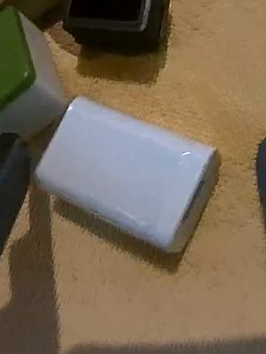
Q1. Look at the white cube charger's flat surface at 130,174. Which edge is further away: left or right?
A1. The left edge

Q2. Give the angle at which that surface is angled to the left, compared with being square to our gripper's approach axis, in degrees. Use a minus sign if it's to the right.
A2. 16

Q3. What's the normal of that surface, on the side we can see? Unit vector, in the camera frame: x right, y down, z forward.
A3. (-0.26, 0.01, -0.97)

